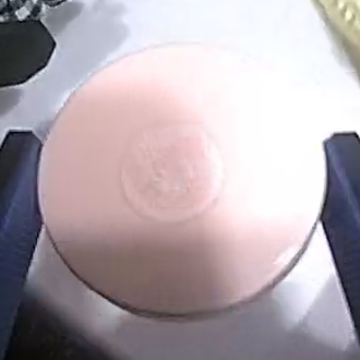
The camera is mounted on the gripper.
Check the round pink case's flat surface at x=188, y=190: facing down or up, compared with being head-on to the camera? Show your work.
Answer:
Normal (right, down, forward): [-0.14, -0.27, -0.95]
Result: up
